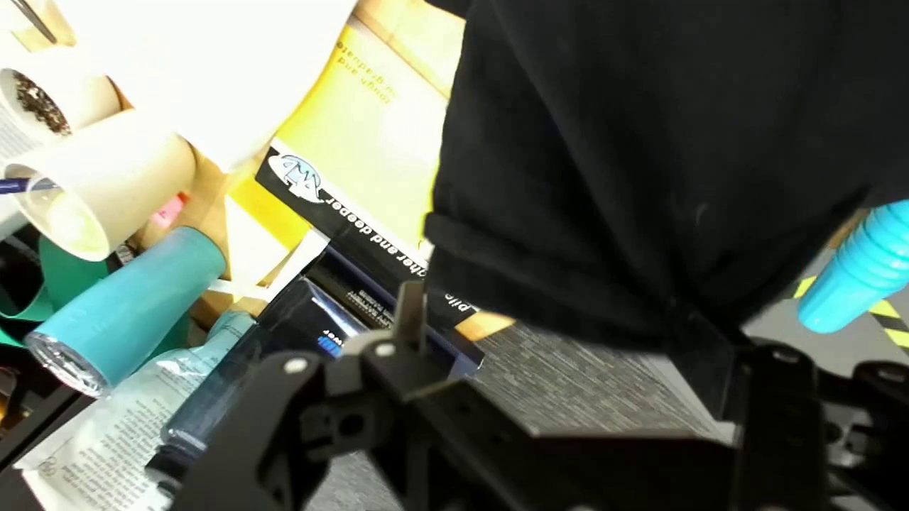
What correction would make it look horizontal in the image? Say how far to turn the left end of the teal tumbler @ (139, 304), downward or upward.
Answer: Turn it up by 40 deg
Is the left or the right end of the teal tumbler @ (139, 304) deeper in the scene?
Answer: Right
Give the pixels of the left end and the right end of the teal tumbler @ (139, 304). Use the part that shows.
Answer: (54, 375) and (213, 242)
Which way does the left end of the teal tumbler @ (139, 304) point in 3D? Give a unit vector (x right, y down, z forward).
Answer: (-0.29, 0.56, -0.78)
